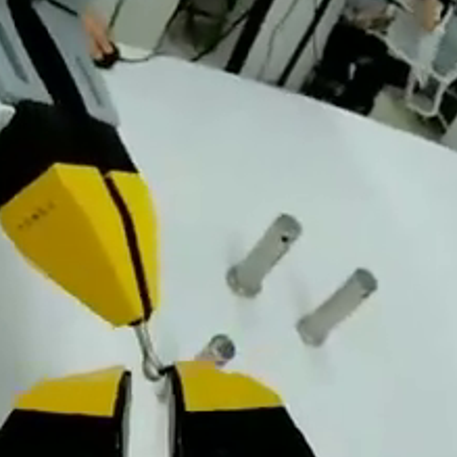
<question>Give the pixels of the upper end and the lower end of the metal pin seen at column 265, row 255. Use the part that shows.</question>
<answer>column 294, row 217 and column 235, row 291</answer>
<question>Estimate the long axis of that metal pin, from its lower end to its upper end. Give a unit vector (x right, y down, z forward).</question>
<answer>(0.44, -0.65, -0.62)</answer>
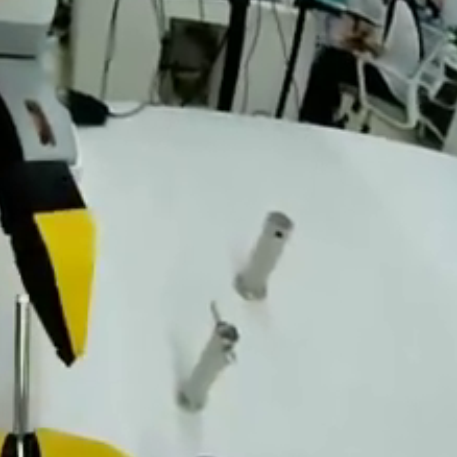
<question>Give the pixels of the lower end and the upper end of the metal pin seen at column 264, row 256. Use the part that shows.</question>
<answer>column 245, row 297 and column 283, row 214</answer>
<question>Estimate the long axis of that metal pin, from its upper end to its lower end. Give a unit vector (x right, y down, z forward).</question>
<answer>(-0.30, 0.78, 0.55)</answer>
